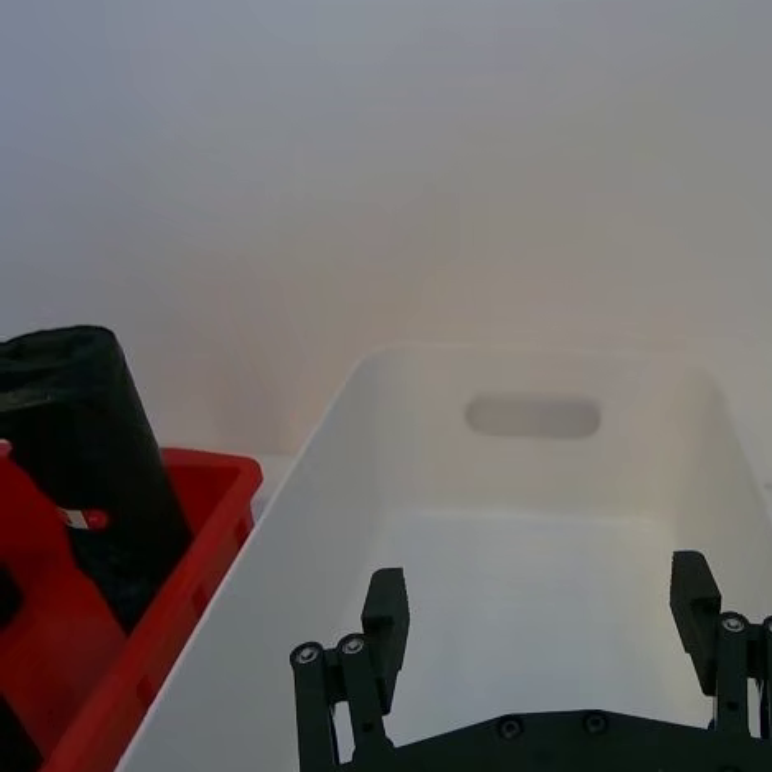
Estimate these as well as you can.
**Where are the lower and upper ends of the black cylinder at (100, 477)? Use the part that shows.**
(156, 619) and (43, 330)

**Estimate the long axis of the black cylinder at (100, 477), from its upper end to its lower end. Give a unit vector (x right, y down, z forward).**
x=0.08, y=0.86, z=0.51

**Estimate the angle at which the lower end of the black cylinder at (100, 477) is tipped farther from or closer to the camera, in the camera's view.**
Farther by 34 deg.

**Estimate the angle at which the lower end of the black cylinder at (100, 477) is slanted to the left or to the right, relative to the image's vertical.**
Right by 21 deg.

